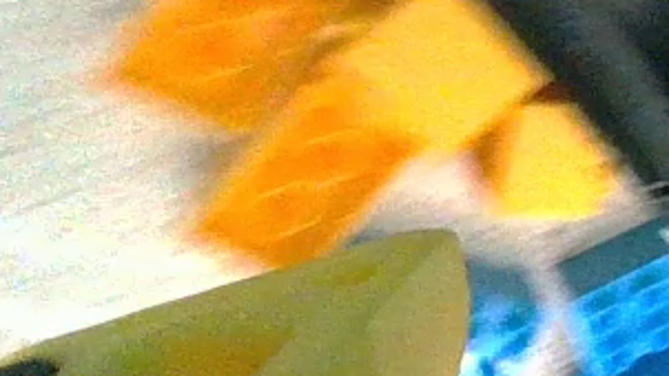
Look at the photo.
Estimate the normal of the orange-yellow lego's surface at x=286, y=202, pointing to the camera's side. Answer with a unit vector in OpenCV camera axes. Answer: x=0.07, y=0.51, z=-0.86
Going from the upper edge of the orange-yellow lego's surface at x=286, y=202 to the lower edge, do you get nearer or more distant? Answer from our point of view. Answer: more distant
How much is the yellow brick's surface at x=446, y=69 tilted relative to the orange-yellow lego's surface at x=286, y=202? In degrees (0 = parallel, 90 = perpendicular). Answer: 2°
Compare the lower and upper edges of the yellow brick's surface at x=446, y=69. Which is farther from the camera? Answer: the lower edge
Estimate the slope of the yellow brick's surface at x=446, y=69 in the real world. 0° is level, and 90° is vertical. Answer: 1°
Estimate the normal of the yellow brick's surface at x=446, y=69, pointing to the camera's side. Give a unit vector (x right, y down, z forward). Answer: x=0.08, y=0.49, z=-0.87
